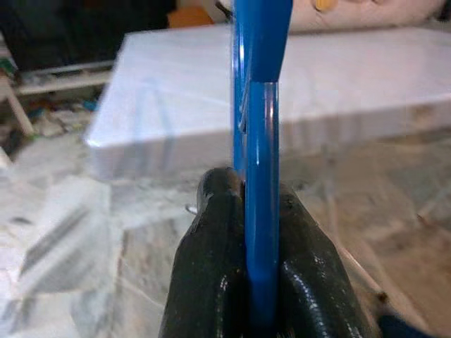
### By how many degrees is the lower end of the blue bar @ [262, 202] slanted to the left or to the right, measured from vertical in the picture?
0 degrees

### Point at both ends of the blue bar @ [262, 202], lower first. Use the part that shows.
[263, 335] and [261, 81]

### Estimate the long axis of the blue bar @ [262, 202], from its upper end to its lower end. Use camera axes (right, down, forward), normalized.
[0.00, 1.00, -0.04]

